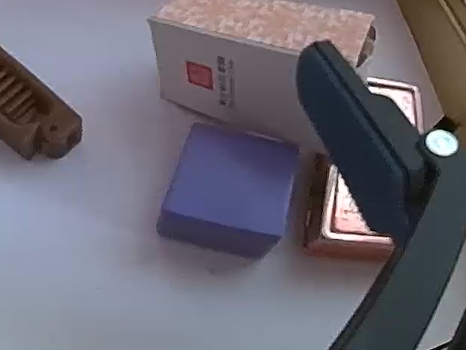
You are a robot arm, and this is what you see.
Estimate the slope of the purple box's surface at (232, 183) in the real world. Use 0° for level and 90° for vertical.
2 degrees
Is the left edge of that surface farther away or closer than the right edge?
closer
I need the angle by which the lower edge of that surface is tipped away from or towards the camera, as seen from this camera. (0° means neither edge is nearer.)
26 degrees towards
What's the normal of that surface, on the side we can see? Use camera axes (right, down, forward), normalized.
(0.20, -0.45, -0.87)
